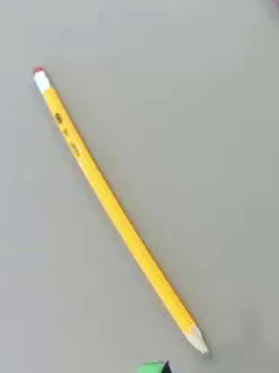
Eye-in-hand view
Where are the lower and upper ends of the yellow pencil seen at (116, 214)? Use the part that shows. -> (207, 353) and (35, 68)
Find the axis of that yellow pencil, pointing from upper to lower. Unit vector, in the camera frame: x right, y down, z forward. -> x=0.50, y=0.78, z=-0.37
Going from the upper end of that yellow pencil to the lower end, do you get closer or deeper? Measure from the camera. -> closer
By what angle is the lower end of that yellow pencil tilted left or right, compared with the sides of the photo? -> right by 31 degrees
